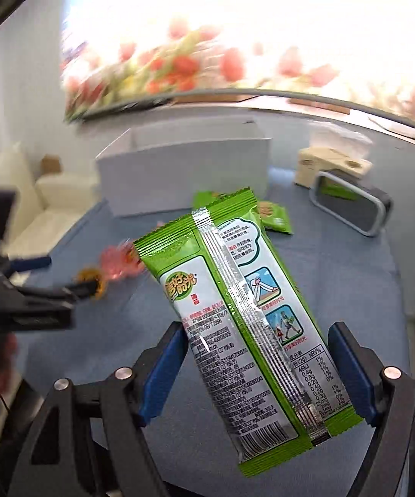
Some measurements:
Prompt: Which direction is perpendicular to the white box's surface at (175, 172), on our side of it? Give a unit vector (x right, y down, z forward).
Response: [0.02, 0.68, -0.74]

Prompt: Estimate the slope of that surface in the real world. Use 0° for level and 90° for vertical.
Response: 90 deg

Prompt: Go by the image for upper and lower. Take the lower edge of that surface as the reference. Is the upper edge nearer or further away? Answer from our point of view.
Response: nearer

